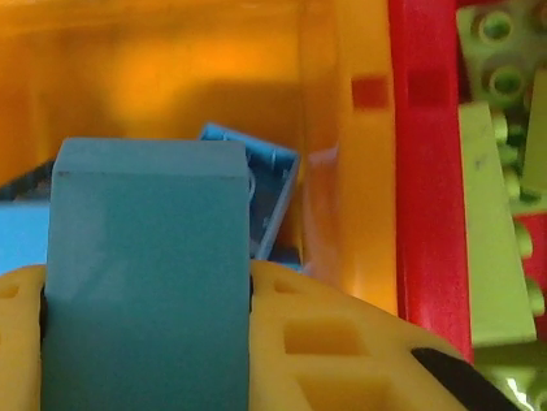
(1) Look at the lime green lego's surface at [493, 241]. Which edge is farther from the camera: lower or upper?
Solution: the lower edge
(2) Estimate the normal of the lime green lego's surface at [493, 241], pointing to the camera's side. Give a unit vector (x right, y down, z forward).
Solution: [0.06, 0.27, -0.96]
